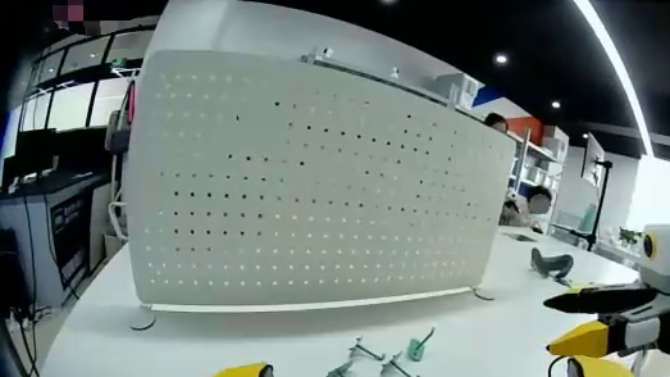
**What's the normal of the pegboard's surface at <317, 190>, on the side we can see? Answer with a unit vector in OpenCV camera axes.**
[0.29, 0.15, -0.94]

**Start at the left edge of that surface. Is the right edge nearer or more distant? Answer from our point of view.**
More distant.

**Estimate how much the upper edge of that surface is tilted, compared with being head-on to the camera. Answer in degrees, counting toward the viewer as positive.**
9

